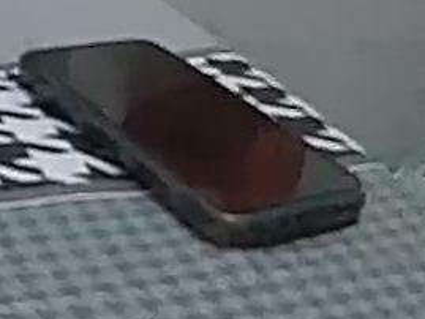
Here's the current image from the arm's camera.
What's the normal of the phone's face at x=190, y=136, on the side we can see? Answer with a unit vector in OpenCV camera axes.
[0.15, -0.89, -0.43]
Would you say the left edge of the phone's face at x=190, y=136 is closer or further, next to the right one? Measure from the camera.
Closer
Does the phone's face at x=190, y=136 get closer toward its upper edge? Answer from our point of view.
No
